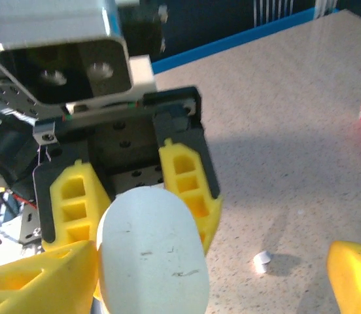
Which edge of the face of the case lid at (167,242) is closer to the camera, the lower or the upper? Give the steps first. Normal (right, down, forward): x=0.19, y=-0.47, z=-0.86
Result: lower
